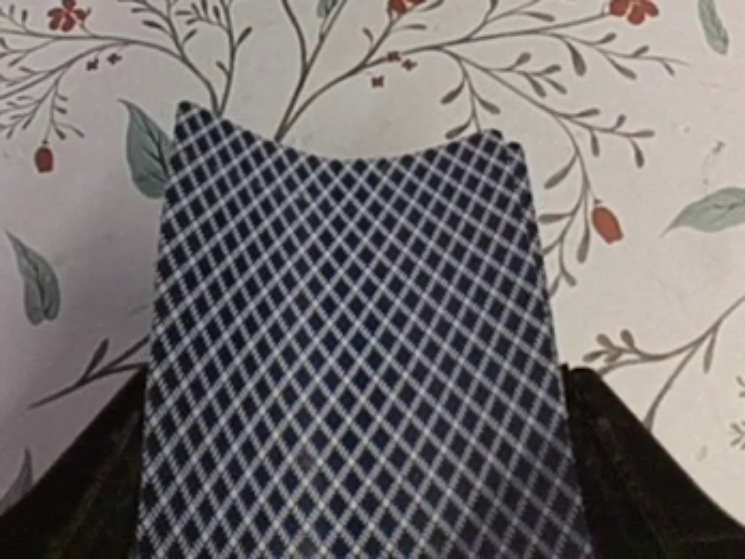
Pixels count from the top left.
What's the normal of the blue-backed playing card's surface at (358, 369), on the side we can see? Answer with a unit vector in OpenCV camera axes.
[0.05, -0.51, -0.86]
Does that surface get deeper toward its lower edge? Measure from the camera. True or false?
False.
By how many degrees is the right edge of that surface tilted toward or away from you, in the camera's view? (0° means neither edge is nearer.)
Away by 2°.
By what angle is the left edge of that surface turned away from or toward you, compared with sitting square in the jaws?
Toward by 3°.
